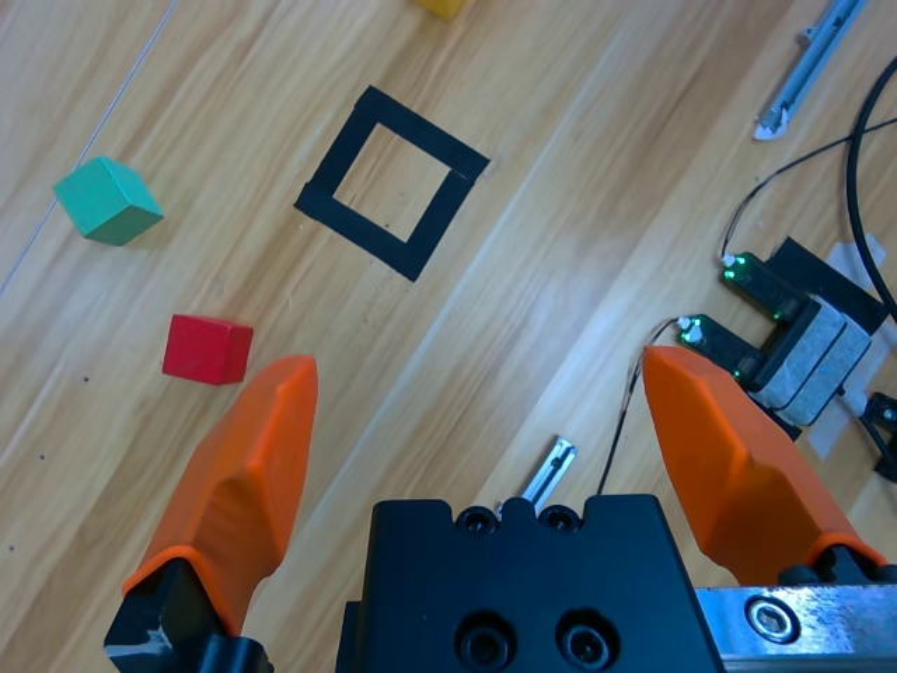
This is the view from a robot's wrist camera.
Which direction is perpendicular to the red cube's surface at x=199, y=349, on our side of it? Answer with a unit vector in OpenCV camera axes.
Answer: [-0.06, 0.00, -1.00]
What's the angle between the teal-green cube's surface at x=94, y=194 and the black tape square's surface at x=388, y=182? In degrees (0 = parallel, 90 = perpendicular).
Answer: 1°
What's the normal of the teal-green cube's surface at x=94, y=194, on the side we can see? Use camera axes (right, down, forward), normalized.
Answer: [-0.04, 0.02, -1.00]
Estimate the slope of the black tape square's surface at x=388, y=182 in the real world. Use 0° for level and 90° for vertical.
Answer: 0°
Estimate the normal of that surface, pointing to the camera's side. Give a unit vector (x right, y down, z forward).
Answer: [-0.04, 0.00, -1.00]
